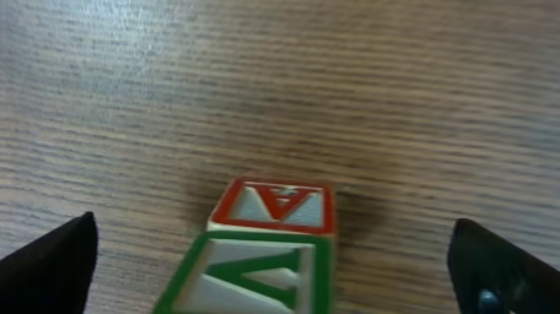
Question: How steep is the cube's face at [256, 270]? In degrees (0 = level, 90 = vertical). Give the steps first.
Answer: Normal (right, down, forward): [-0.02, -0.90, -0.43]
Up: [-0.12, 0.30, -0.95]
Result: 82 degrees.

